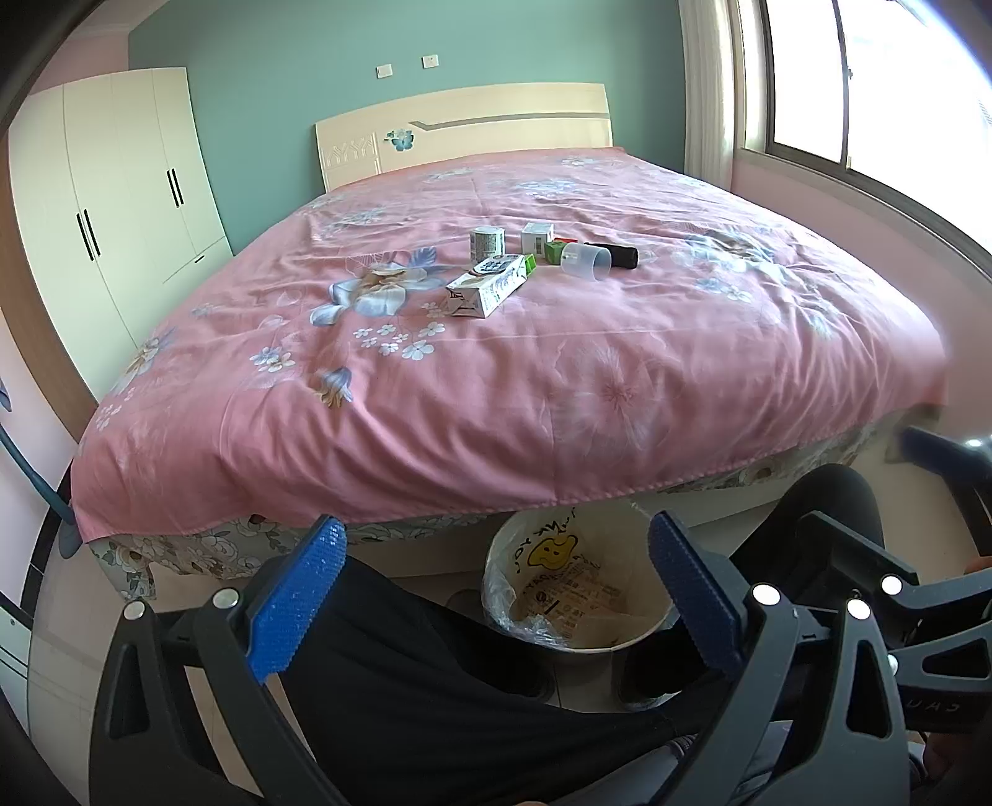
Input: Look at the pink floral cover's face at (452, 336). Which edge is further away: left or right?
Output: left
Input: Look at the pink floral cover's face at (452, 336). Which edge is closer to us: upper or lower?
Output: lower
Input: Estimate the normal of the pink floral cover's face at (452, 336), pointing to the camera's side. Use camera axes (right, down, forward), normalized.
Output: x=-0.11, y=-0.73, z=-0.67
